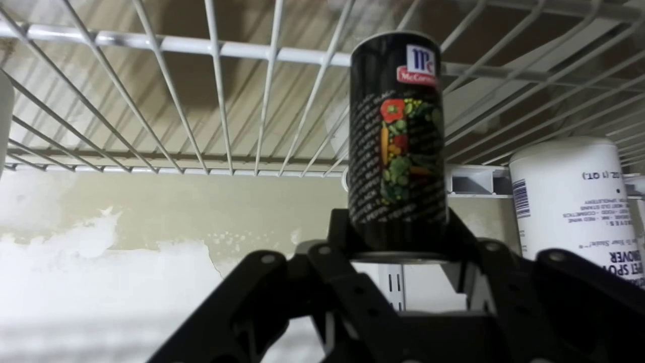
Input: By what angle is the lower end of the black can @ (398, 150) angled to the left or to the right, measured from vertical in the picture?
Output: 1 degree right.
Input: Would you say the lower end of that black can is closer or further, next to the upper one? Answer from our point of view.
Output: Closer.
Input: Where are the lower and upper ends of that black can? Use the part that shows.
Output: (400, 262) and (396, 31)
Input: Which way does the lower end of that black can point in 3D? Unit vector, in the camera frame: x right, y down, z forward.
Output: [-0.03, 0.98, -0.22]
